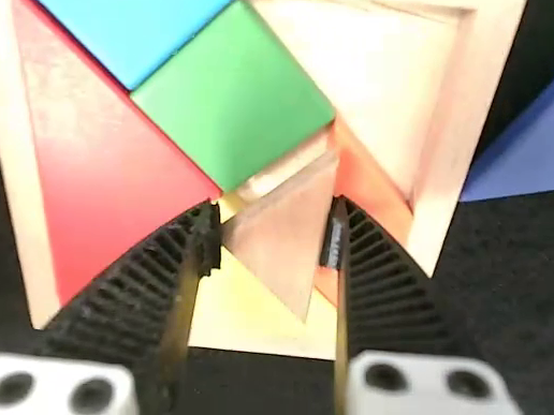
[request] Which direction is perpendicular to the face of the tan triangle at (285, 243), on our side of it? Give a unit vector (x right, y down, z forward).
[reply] (0.06, 0.47, -0.88)
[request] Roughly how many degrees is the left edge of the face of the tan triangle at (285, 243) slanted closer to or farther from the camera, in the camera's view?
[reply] 5° closer
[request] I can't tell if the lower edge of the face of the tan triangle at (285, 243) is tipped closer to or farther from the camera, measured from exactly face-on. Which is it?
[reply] Farther
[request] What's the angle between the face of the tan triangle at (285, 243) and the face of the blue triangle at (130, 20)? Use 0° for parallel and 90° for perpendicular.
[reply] 7°
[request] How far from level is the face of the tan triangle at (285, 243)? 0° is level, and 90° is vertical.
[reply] 8°
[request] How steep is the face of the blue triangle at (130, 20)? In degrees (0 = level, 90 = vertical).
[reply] 2°
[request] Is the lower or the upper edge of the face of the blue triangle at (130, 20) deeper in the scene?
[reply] Lower
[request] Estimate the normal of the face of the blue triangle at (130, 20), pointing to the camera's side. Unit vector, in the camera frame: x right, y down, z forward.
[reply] (-0.01, 0.55, -0.84)
